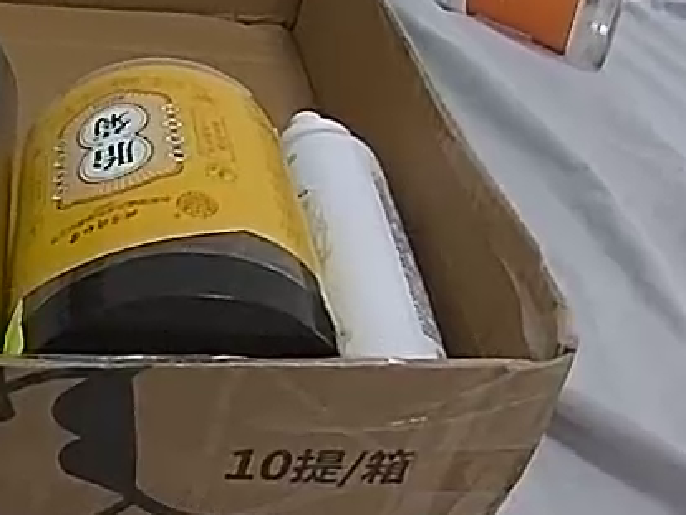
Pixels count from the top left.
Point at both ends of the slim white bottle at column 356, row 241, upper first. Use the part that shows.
column 311, row 109 and column 397, row 374
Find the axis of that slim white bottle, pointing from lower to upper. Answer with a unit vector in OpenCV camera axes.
(-0.18, -0.60, 0.78)
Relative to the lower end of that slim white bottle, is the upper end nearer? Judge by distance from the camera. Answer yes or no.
no
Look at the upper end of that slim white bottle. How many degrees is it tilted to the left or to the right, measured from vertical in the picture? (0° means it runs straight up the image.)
left by 18 deg
